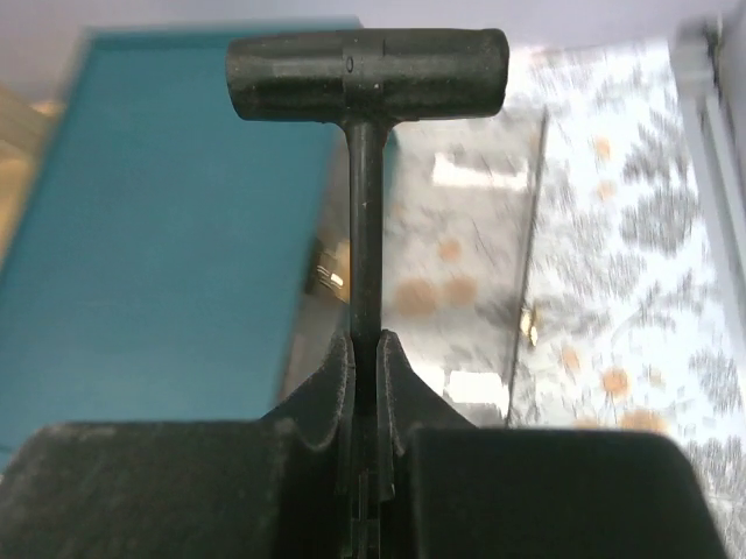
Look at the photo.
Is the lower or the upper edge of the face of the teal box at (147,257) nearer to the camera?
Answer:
The lower edge
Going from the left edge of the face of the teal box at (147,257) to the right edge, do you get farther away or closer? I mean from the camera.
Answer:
Closer
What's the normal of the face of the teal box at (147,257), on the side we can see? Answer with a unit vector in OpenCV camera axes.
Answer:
x=-0.21, y=-0.27, z=-0.94
